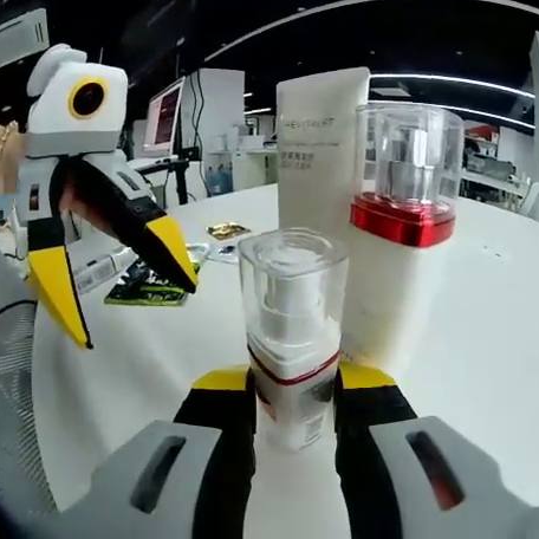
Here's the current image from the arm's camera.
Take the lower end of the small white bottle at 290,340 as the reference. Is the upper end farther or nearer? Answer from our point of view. Nearer.
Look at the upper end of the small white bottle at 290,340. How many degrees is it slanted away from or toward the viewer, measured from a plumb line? Away by 5°.
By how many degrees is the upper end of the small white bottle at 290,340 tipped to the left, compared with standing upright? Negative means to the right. 2
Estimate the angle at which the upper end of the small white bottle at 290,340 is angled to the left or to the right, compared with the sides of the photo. Left by 4°.
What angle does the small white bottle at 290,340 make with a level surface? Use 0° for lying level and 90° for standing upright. 85°.
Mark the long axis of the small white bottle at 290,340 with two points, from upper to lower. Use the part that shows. 284,228 and 298,450
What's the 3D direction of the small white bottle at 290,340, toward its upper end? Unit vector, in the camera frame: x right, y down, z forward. x=-0.08, y=-0.91, z=-0.40
